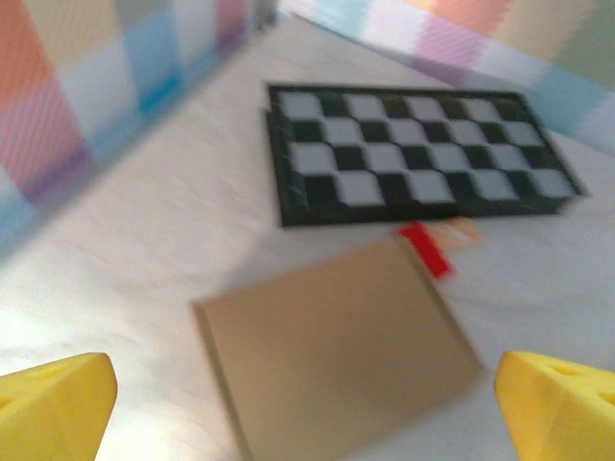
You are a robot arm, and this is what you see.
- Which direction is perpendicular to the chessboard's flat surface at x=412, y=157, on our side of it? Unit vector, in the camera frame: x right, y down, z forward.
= (0.17, -0.52, -0.84)
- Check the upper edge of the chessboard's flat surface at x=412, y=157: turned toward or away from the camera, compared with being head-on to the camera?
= away from the camera
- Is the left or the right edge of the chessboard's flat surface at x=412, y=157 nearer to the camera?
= the left edge
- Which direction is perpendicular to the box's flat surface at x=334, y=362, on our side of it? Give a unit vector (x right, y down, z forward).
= (0.17, -0.53, -0.83)
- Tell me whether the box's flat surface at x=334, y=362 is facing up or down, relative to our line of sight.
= up
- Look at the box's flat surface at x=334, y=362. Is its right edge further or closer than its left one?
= further
